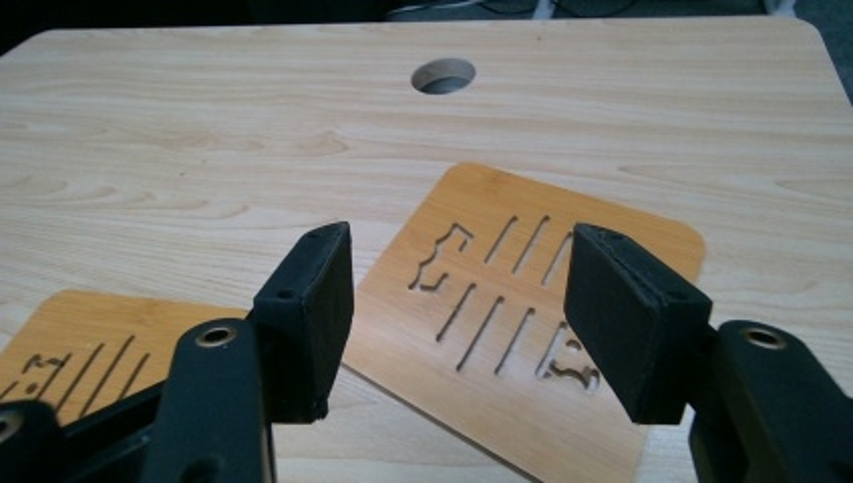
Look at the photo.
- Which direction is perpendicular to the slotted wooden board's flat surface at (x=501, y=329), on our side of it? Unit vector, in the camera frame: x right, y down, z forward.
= x=-0.16, y=-0.60, z=-0.79
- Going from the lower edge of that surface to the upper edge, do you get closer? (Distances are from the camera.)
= No
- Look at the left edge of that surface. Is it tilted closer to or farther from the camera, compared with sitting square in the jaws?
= Farther from the camera
